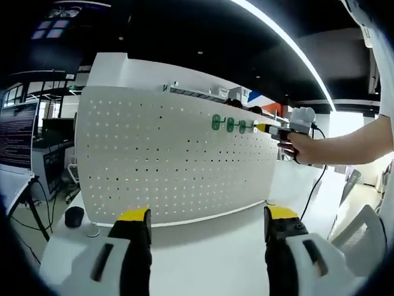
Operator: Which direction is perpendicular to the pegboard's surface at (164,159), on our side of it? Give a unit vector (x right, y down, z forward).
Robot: [0.41, 0.14, -0.90]
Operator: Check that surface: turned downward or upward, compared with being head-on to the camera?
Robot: Downward
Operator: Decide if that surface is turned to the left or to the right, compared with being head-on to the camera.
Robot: To the right
